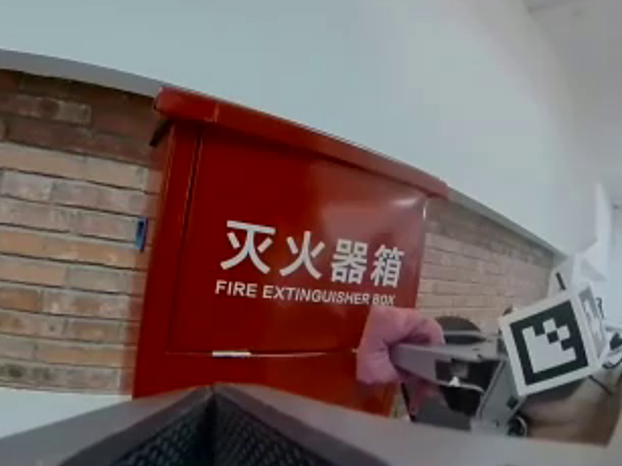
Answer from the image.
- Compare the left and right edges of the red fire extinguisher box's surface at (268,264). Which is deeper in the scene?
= the right edge
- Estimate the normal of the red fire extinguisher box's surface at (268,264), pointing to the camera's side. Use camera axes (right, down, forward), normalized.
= [0.56, 0.05, -0.82]
